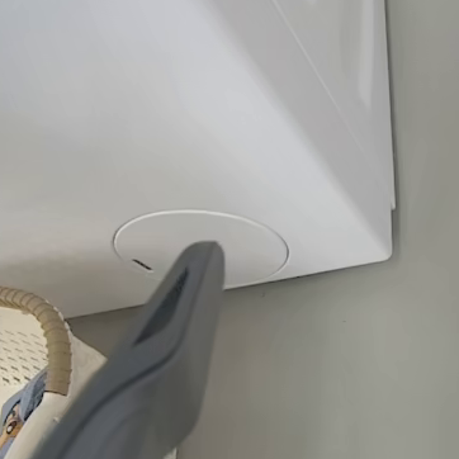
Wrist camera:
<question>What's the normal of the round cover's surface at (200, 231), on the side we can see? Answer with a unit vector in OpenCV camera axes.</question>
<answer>(-0.07, 0.89, -0.45)</answer>
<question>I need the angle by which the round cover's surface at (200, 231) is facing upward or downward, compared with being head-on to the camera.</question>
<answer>Downward by 63 deg.</answer>
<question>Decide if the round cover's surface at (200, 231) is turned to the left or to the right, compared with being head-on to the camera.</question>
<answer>To the left.</answer>
